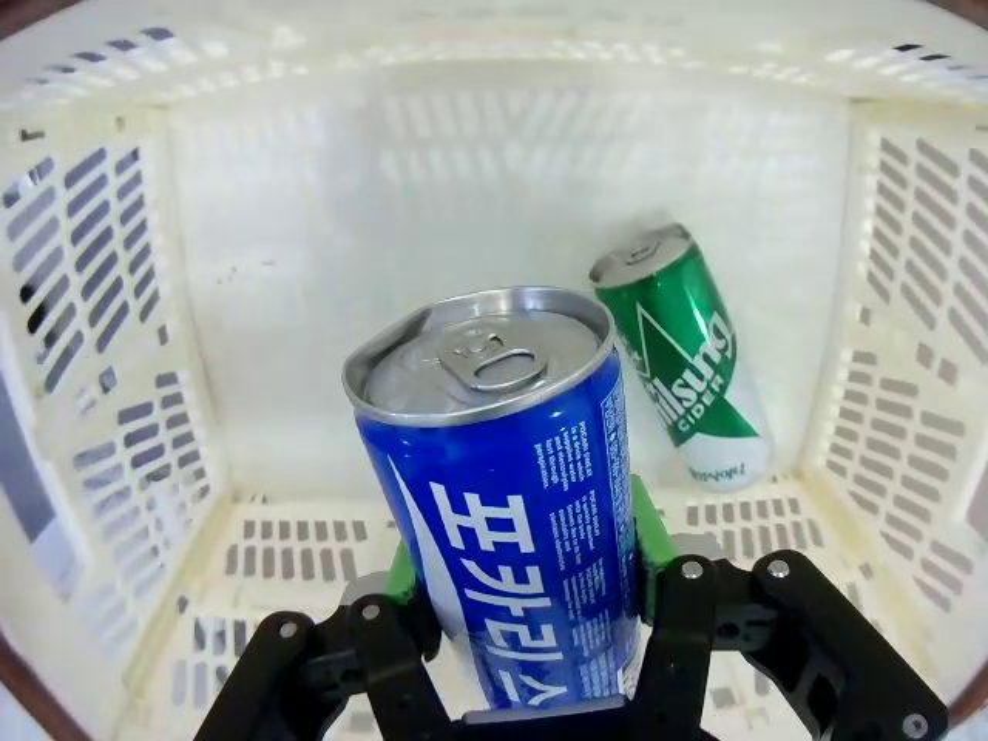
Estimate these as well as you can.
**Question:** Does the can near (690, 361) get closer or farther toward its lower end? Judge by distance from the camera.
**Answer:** Farther

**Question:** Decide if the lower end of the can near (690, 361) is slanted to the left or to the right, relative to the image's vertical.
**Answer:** Right

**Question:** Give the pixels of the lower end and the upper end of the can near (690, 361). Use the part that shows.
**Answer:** (738, 487) and (636, 238)

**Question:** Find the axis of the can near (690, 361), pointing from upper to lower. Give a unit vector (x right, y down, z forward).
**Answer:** x=0.48, y=0.81, z=0.33

